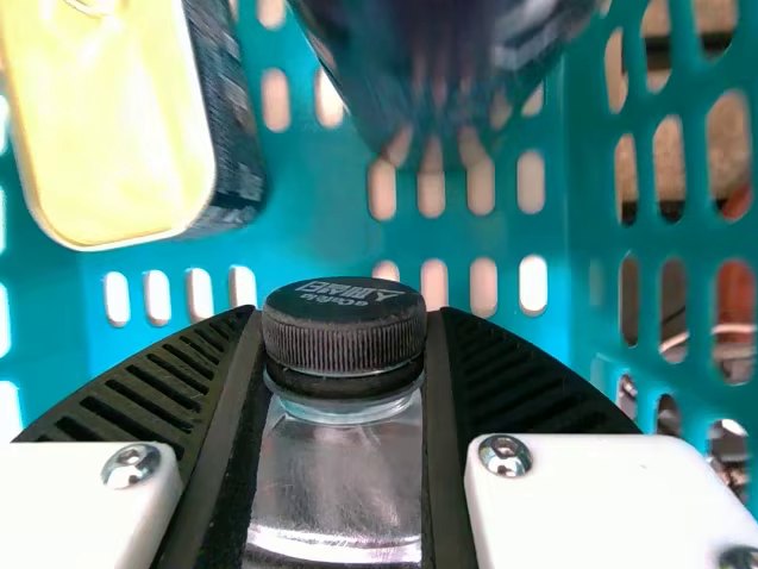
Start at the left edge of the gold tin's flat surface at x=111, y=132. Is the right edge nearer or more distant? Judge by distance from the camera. nearer
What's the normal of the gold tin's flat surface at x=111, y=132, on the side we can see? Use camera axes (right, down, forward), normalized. (-0.08, 0.08, -0.99)
